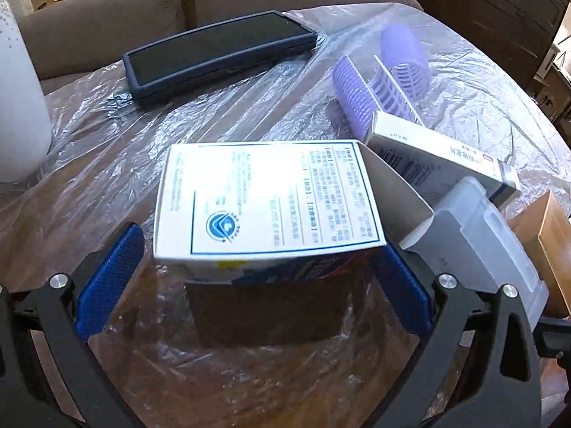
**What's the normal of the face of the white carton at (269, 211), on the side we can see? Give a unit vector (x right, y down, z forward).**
[0.13, -0.39, -0.91]

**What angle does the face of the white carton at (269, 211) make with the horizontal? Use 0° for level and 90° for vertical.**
1°.

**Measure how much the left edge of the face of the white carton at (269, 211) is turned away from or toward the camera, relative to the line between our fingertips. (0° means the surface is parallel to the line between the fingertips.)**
0°.

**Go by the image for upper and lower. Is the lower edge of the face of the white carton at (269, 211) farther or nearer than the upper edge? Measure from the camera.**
Nearer.

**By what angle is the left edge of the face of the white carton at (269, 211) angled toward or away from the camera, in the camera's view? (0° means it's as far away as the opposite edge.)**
5° toward.

